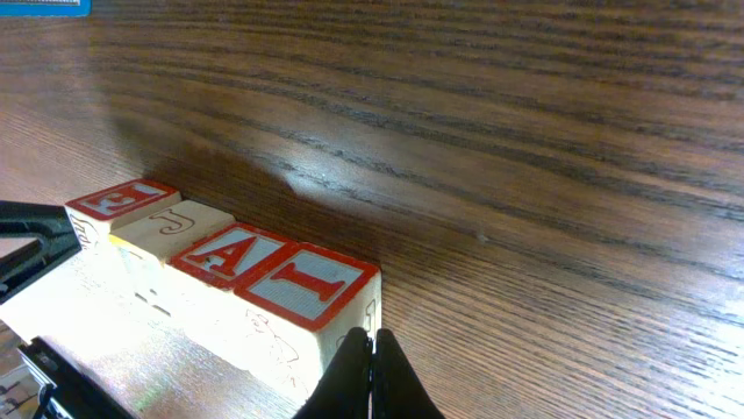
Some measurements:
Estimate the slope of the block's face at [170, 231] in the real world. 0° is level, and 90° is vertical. 90°.
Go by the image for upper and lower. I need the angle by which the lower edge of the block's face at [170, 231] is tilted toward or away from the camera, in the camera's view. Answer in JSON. {"direction": "toward", "degrees": 64}
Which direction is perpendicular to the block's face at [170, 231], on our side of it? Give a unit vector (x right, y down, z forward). x=-0.01, y=-0.90, z=-0.44
